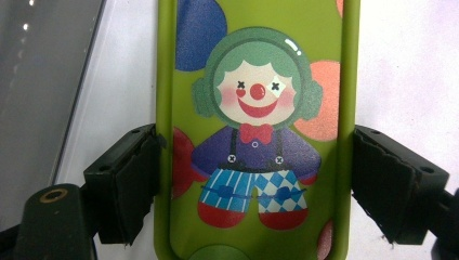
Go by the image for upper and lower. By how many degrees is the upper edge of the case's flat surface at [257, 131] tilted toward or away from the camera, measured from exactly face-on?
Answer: Toward the camera by 3°.
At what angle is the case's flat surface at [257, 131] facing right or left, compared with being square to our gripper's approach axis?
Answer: Left by 1°.
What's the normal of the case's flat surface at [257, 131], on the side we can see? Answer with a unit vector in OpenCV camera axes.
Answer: [-0.02, 0.05, -1.00]
